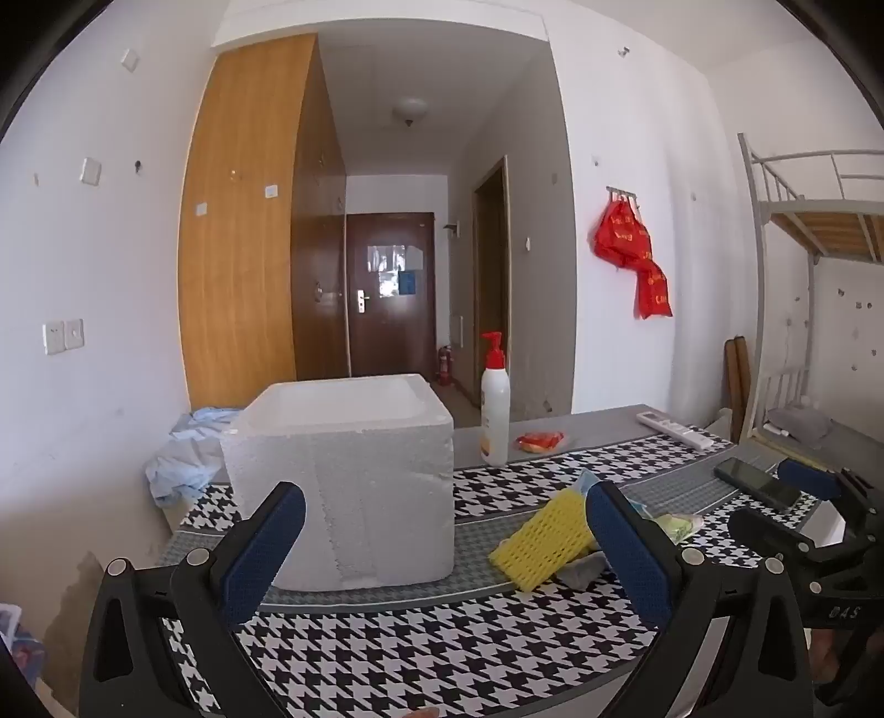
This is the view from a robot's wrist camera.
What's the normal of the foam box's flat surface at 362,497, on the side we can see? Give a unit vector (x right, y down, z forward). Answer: x=0.22, y=0.16, z=-0.96
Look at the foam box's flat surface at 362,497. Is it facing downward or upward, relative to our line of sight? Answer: downward
